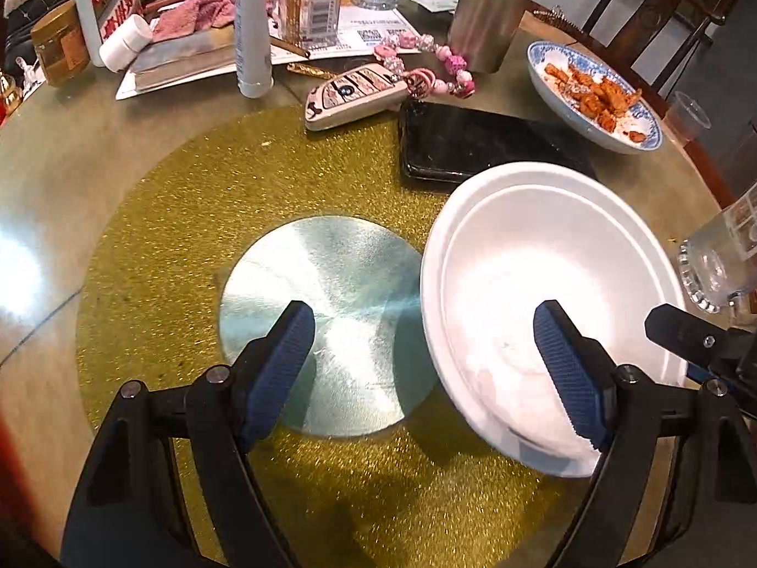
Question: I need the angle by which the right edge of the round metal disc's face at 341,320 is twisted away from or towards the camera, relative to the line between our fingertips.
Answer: away by 13°

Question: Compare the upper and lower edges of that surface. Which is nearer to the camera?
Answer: lower

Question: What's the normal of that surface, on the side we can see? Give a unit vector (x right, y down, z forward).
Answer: x=0.12, y=-0.34, z=-0.93

